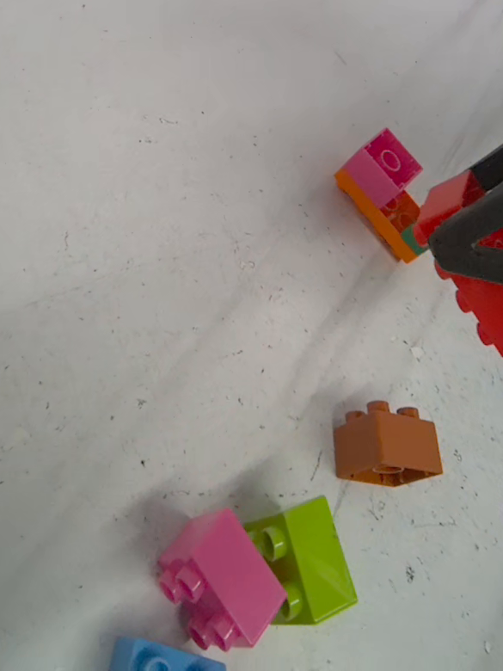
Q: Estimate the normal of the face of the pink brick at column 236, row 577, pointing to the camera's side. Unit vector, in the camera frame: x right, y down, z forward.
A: x=0.49, y=-0.33, z=-0.81
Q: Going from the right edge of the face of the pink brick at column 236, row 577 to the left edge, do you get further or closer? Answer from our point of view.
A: closer
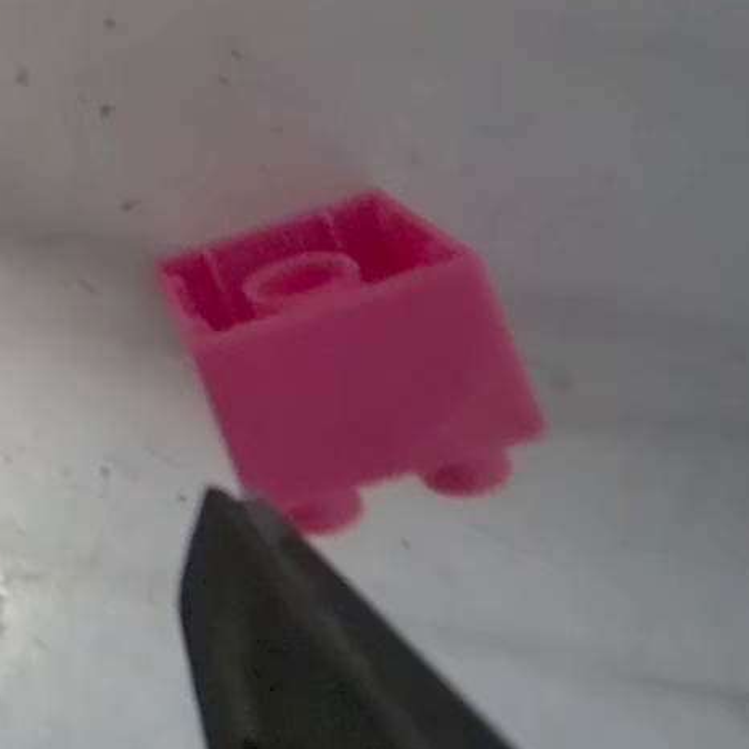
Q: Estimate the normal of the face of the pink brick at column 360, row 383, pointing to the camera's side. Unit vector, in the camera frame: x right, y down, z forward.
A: x=0.25, y=0.31, z=-0.92
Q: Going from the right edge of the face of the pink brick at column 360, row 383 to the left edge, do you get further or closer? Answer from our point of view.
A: closer
